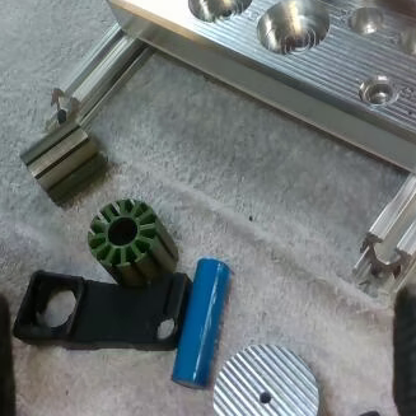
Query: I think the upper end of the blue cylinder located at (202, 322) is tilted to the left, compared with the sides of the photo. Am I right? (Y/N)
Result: N
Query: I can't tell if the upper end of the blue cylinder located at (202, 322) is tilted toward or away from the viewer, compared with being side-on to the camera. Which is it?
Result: Away.
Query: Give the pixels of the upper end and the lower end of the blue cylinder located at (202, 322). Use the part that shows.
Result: (214, 259) and (190, 387)
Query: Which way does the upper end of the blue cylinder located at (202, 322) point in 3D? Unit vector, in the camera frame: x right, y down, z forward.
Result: [0.18, -0.90, 0.39]
